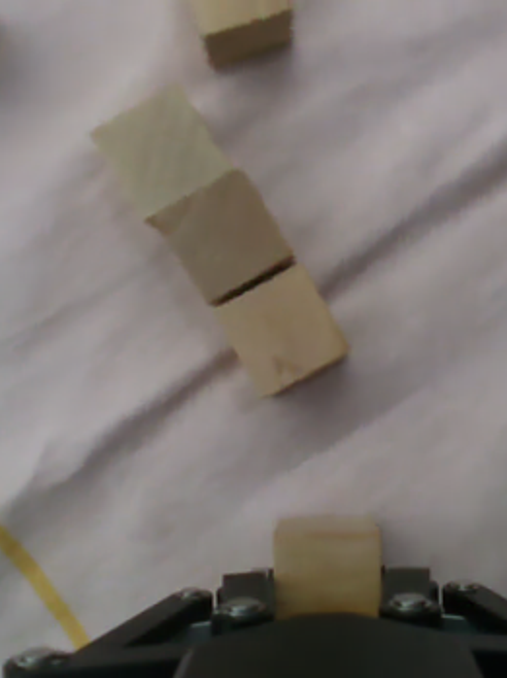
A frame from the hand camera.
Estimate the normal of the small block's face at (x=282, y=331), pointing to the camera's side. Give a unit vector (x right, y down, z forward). x=-0.06, y=-0.05, z=-1.00
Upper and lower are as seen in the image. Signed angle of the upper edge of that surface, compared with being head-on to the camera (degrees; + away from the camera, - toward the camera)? 3
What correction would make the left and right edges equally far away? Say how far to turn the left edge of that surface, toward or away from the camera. Turn it 2 degrees toward the camera
